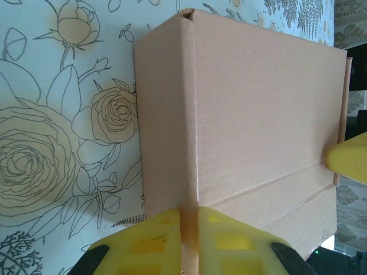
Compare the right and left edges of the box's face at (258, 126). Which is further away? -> the right edge
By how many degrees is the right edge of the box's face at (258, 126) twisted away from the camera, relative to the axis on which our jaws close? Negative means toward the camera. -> 37
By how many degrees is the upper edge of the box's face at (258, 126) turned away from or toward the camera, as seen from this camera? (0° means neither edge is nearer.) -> toward the camera by 7°
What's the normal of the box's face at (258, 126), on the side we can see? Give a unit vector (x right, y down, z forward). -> [0.59, 0.10, -0.80]
